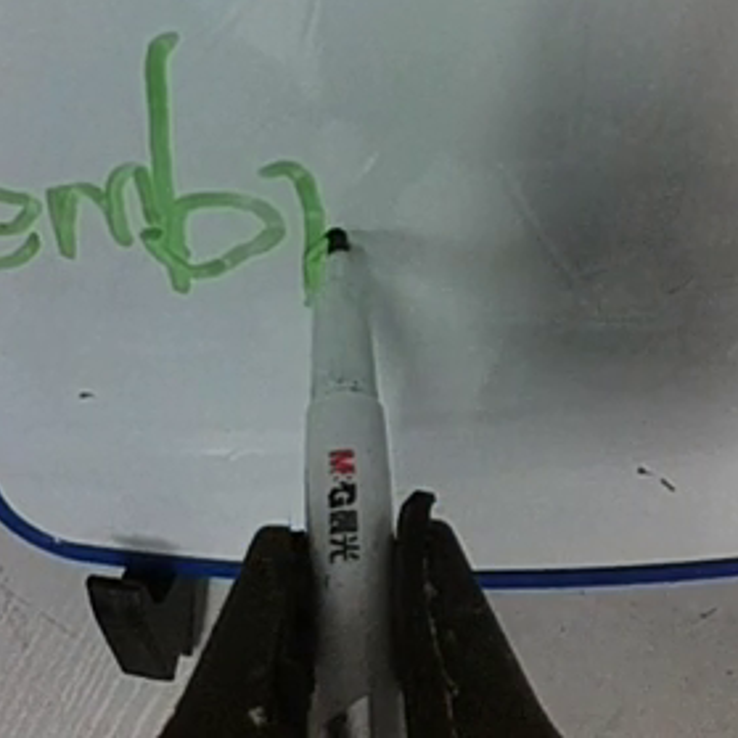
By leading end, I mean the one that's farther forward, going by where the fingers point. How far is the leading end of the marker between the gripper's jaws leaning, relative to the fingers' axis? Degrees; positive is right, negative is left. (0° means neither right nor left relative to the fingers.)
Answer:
-1
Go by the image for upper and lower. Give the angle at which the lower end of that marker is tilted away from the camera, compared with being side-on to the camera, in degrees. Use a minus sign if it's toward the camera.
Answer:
-46
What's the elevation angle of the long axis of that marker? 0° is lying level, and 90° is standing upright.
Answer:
32 degrees
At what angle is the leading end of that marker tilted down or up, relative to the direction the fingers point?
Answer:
1 degree down
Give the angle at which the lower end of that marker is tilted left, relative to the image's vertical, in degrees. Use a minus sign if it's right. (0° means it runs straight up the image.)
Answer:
-2
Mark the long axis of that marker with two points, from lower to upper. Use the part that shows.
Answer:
<355, 736> and <341, 228>
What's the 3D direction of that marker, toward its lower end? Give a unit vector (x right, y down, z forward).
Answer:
x=0.04, y=0.66, z=-0.75
